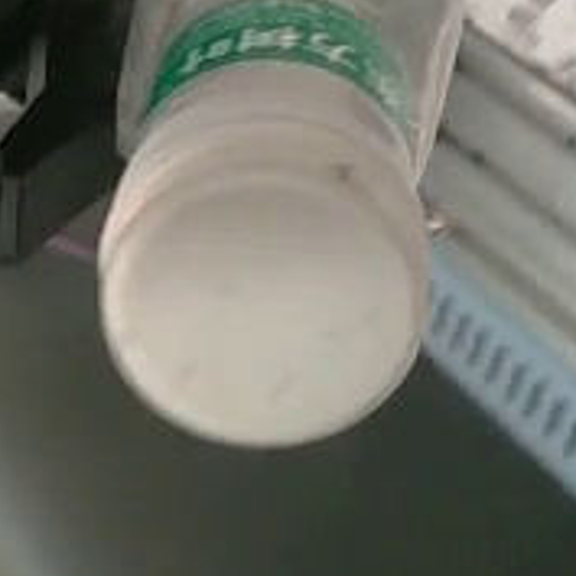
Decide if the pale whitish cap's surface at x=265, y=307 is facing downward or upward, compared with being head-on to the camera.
Down
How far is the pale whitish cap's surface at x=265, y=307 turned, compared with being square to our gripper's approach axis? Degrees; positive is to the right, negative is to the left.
-1
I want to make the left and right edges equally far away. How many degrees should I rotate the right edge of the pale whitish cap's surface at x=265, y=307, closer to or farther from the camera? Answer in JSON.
{"turn": "farther", "degrees": 3}
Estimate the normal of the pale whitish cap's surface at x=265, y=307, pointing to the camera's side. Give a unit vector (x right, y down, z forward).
(-0.03, 0.49, -0.87)
